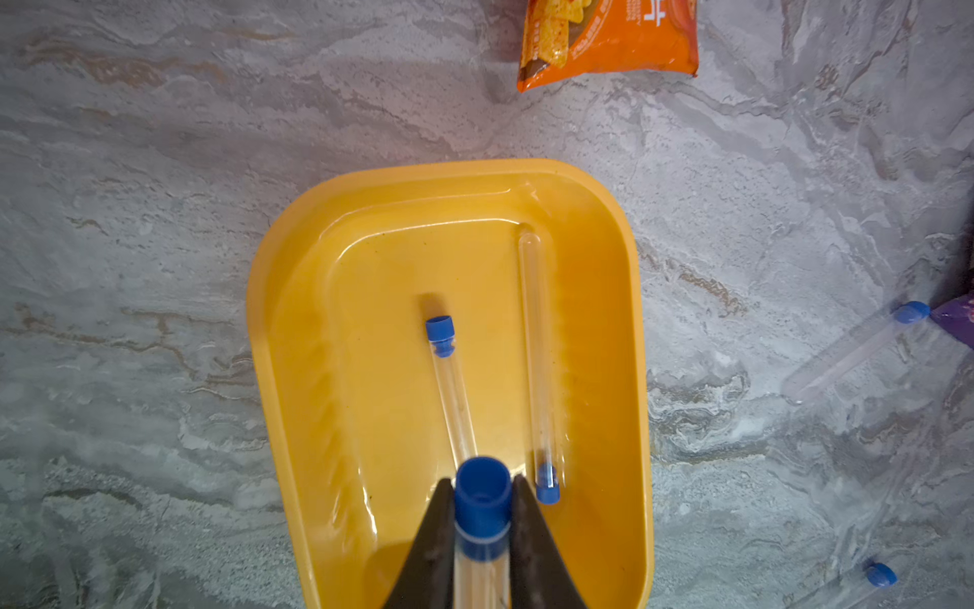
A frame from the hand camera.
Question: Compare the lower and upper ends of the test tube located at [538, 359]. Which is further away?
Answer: Lower.

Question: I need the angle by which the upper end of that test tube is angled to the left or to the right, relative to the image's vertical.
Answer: 4 degrees left.

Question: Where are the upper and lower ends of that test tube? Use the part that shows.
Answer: [530, 231] and [548, 504]

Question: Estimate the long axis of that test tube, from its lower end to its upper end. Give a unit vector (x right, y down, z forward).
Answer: [-0.09, -0.99, -0.14]

